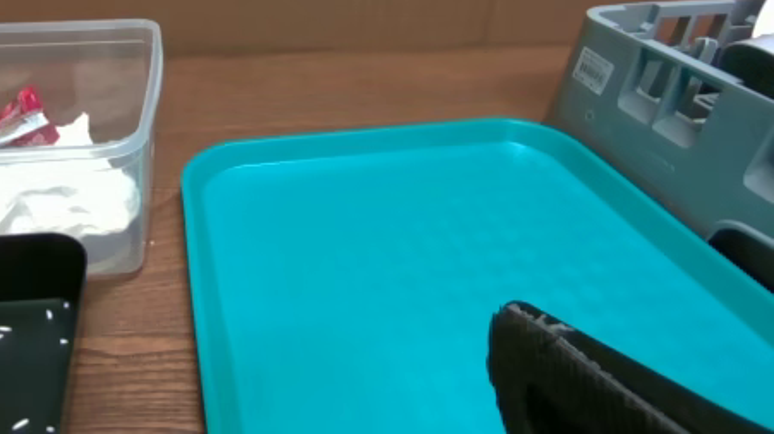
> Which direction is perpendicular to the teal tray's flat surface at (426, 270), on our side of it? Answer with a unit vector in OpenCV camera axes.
(0.13, -0.77, -0.62)
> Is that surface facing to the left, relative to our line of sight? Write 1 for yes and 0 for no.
0
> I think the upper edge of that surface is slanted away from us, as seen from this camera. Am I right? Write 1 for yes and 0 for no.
1
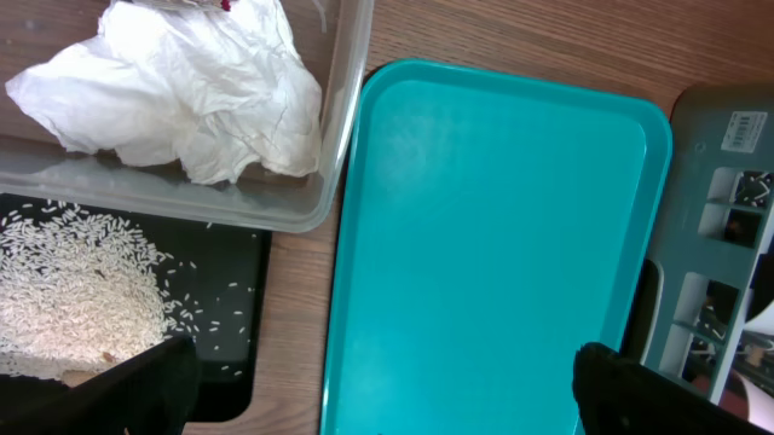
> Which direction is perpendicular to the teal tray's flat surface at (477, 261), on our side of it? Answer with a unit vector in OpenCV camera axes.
(0.17, 0.21, -0.96)
